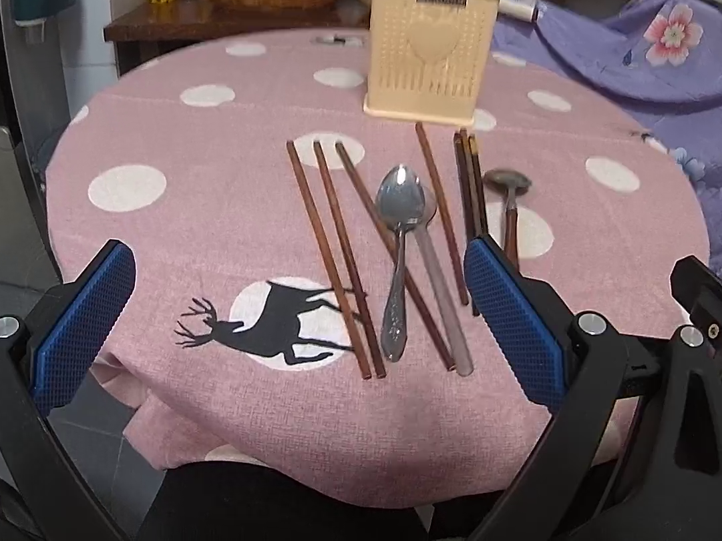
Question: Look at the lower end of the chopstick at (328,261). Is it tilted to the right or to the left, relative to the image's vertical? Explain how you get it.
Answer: Ends: lower (368,378); upper (289,141)
Result: to the right

